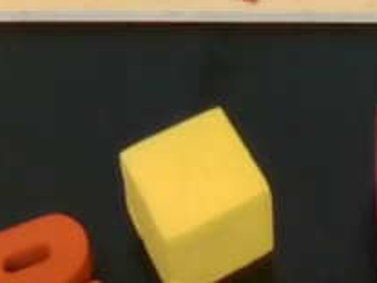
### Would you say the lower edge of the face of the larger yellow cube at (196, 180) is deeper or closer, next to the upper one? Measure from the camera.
Closer.

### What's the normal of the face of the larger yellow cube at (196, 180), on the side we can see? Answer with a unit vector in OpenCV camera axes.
(-0.06, -0.55, -0.83)

